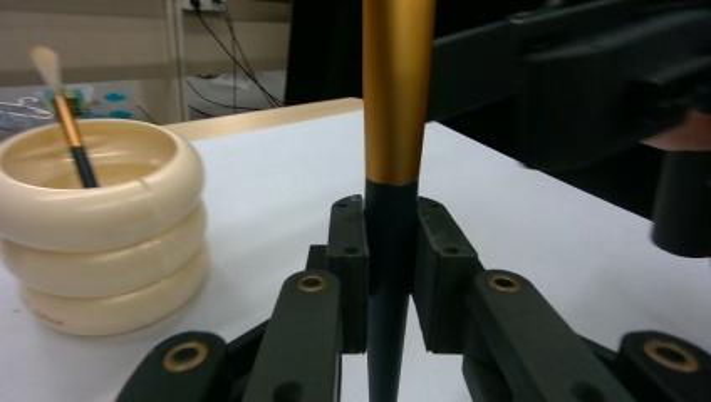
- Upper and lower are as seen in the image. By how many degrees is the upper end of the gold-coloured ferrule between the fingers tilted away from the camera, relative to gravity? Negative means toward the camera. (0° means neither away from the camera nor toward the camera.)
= 6
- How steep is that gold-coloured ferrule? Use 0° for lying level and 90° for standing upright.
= 77 degrees.
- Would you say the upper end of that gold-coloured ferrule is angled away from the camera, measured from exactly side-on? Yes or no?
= No.
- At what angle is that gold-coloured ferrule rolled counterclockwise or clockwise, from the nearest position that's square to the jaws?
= 0 degrees.
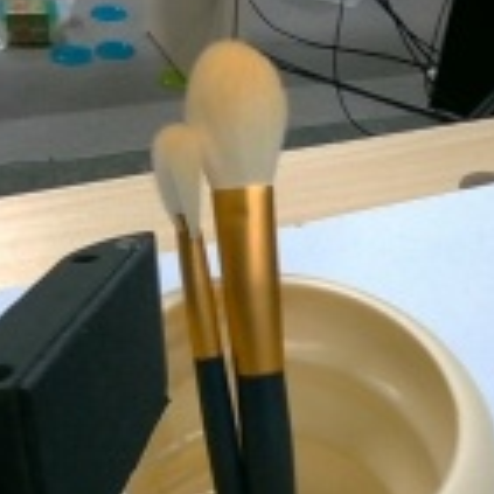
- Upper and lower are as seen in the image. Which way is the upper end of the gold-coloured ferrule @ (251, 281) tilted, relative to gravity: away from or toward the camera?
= Away from the camera.
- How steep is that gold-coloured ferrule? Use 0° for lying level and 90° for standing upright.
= 50 degrees.
